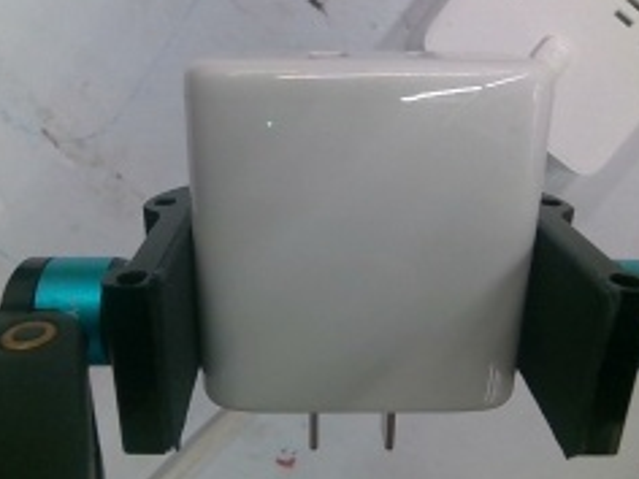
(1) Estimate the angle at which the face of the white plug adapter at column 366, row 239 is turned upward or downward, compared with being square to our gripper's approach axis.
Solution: 0°.
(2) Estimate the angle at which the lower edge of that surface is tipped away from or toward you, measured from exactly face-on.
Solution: Away by 19°.
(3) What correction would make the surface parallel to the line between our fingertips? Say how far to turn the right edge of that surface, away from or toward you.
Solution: Turn it away from me by 1°.
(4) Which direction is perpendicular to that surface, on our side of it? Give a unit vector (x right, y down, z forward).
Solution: (0.03, 0.32, -0.95)
